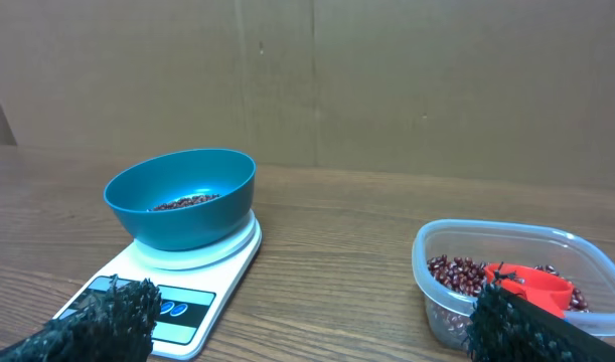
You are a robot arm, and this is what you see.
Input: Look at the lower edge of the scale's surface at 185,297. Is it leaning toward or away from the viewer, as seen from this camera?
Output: toward
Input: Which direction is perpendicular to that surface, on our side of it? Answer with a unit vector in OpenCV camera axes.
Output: [-0.05, -0.85, -0.52]
